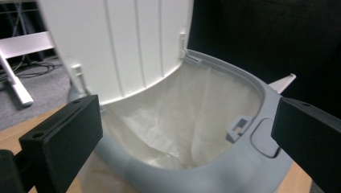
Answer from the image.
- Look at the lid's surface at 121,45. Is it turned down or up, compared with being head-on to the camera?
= Down
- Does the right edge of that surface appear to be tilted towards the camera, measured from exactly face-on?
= No
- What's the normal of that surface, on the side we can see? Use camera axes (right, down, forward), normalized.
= [0.73, 0.38, -0.56]
